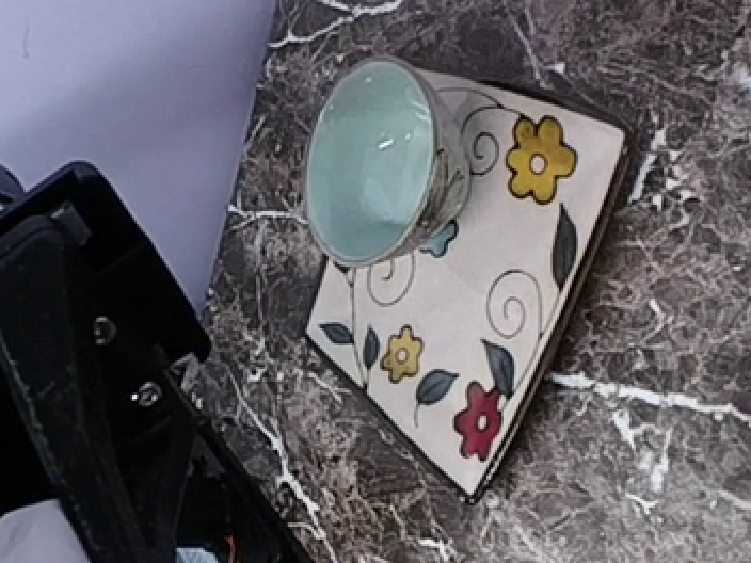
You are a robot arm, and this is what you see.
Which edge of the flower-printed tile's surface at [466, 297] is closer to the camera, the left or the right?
right
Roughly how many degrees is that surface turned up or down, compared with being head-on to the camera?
13° up
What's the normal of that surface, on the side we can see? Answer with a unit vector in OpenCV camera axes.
(-0.76, -0.17, -0.63)
